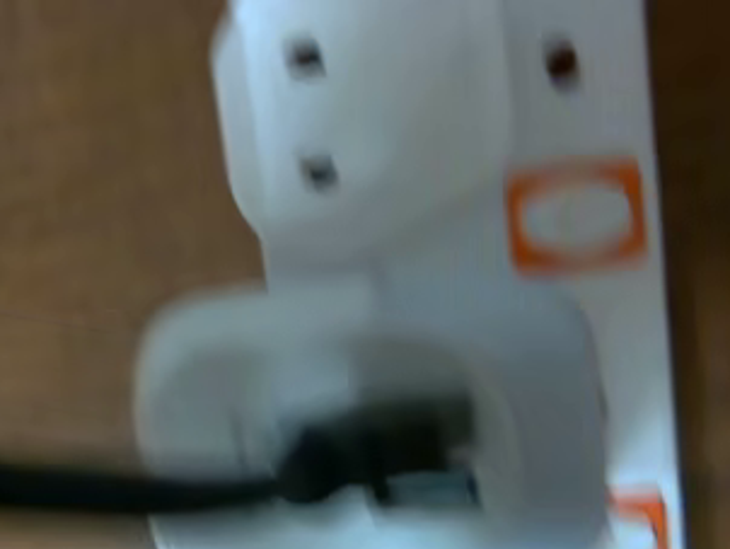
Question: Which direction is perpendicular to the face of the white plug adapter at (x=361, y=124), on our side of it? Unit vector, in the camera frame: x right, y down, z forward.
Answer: x=-0.23, y=-0.07, z=-0.97

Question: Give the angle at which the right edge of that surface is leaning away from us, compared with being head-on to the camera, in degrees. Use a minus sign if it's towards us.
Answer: -14

